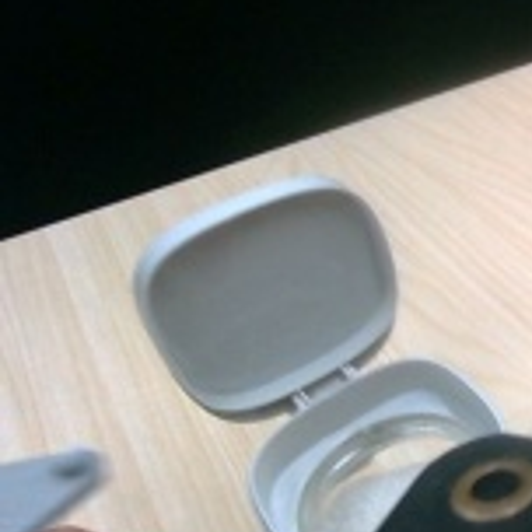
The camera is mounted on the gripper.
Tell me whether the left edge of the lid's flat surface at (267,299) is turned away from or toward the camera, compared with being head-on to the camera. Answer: toward
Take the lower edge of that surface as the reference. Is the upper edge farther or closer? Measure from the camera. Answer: closer
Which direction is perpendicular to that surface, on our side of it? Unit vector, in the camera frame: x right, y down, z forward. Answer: [0.39, 0.45, -0.80]
